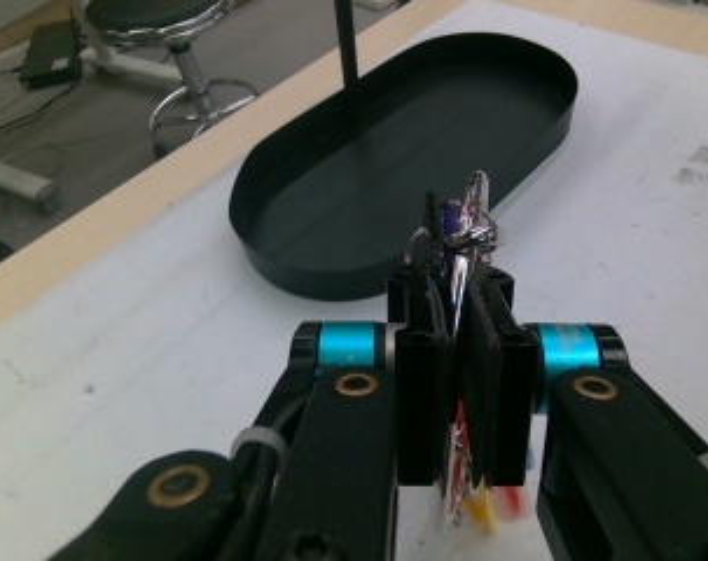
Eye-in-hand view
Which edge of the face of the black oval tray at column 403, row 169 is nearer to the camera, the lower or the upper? lower
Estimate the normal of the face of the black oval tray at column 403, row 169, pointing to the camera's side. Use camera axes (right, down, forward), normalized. x=-0.13, y=-0.60, z=-0.79
